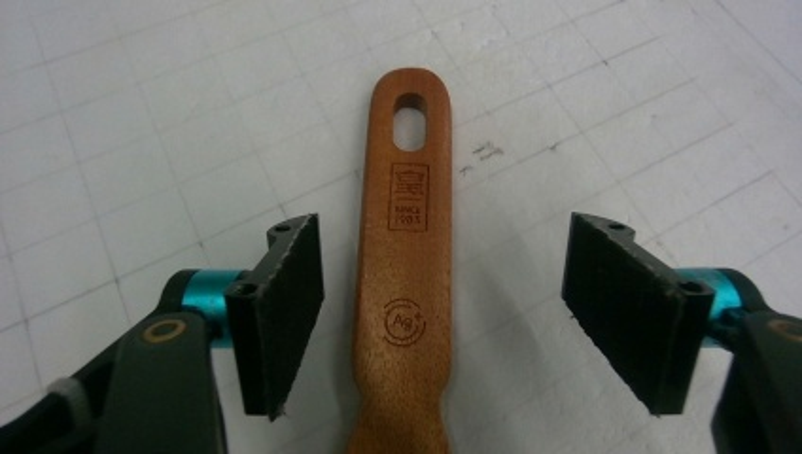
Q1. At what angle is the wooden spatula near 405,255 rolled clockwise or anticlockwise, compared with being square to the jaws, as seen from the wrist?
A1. Clockwise by 2°

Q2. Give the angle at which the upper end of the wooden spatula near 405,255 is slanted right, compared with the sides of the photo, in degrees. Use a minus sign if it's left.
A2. 1

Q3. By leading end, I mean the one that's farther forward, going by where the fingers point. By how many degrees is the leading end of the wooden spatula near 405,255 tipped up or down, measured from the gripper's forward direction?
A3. Up by 51°

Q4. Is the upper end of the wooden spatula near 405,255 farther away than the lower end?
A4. Yes

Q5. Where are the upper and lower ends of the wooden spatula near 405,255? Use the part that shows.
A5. 409,68 and 401,453

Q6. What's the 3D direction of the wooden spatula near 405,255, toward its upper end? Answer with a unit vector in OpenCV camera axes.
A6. x=0.03, y=-0.93, z=0.36

